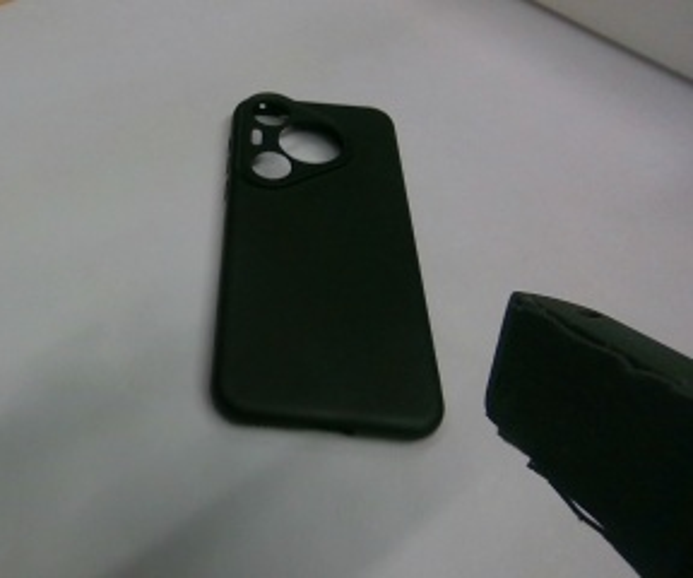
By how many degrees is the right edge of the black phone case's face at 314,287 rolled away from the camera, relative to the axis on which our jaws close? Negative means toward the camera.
1
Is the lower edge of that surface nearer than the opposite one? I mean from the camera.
Yes.
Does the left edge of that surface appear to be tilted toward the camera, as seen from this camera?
Yes.
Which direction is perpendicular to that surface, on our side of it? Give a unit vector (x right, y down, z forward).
[0.28, -0.54, -0.80]
